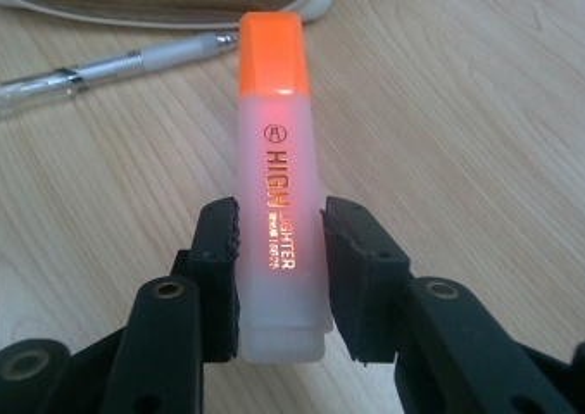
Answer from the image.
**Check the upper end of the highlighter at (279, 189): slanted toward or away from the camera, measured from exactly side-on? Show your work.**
Ends: upper (271, 11); lower (286, 361)
Axis, lower to upper (right, down, forward): x=-0.05, y=-0.94, z=0.34
Result: Away from the camera.

